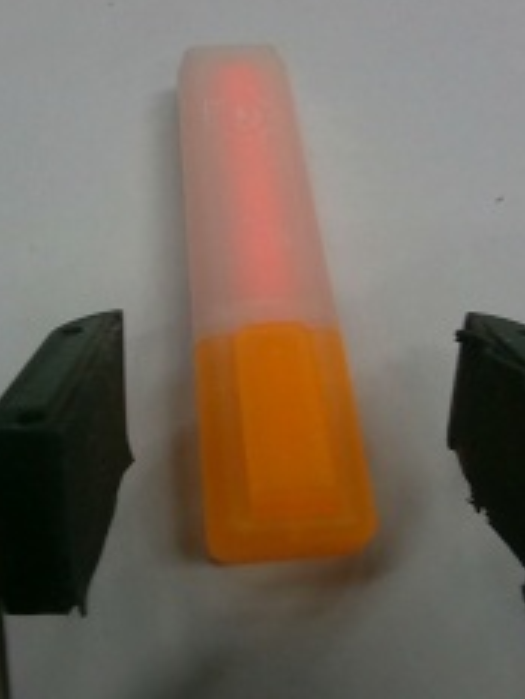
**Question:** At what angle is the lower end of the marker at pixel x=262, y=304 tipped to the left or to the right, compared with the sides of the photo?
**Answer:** Right by 6 degrees

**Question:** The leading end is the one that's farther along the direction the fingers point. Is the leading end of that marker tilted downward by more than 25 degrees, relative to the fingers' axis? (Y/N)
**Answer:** N

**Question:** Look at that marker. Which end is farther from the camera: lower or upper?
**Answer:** Upper

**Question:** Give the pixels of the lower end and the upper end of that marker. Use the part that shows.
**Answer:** x=290, y=556 and x=233, y=44

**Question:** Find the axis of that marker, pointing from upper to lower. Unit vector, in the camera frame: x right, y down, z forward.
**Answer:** x=0.09, y=0.85, z=-0.52

